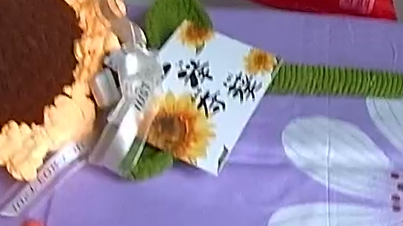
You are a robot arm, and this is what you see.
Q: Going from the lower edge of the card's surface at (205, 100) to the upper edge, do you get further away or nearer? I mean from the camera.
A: further away
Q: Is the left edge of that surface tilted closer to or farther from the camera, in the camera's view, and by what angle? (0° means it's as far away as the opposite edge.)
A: farther by 1 degree
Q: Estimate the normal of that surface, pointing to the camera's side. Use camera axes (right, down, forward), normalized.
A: x=-0.02, y=-0.56, z=-0.83
